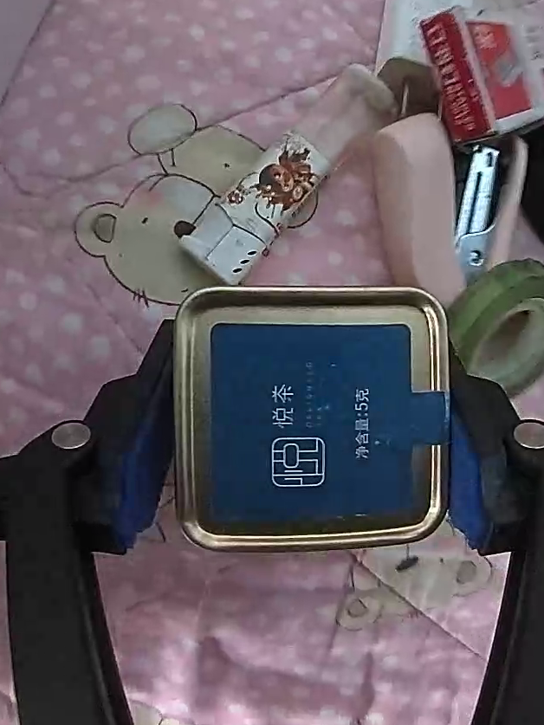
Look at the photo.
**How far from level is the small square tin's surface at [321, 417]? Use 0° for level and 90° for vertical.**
9°

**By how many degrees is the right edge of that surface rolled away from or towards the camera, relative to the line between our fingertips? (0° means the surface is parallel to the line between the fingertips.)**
3° away from the camera

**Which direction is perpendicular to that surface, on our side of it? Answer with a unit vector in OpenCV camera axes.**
(0.01, -0.02, -1.00)

